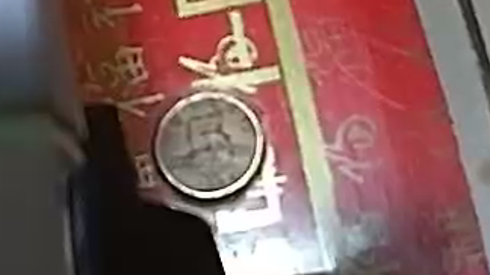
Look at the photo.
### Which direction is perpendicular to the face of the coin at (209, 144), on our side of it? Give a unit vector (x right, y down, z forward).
(-0.01, -0.21, -0.98)

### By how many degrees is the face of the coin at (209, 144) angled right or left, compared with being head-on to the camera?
3 degrees left

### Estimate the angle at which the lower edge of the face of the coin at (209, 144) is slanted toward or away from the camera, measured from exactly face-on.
12 degrees toward the camera

